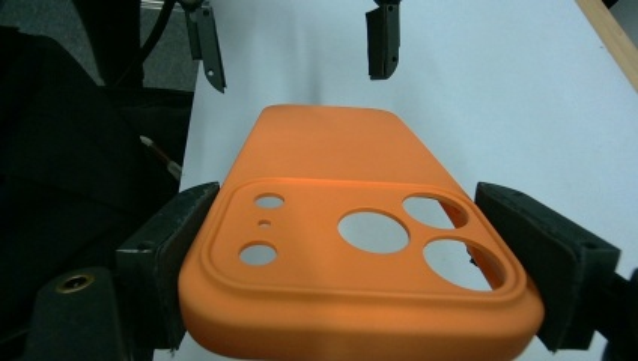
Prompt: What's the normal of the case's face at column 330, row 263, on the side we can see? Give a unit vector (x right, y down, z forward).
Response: [0.06, -0.84, -0.54]

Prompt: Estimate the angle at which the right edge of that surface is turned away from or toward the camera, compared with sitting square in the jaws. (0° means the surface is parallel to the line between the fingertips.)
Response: 3° away from the camera

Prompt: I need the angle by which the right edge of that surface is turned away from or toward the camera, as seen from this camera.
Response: 7° away from the camera

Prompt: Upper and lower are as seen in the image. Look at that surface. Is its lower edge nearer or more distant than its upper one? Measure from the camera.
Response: nearer

